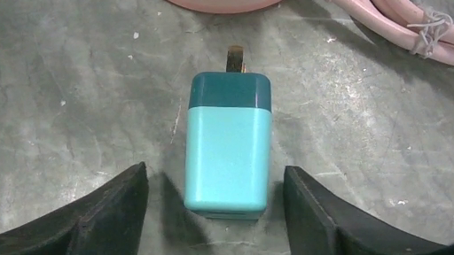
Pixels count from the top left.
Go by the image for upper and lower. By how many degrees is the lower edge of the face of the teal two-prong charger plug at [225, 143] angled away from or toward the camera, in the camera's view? Toward the camera by 14°.
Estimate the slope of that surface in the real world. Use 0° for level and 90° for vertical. 2°.
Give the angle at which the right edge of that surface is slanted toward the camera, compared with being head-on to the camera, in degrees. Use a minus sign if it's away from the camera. 3
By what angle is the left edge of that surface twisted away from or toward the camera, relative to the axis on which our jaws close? Away from the camera by 2°.
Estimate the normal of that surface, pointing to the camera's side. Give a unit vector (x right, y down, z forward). x=-0.04, y=-0.28, z=-0.96
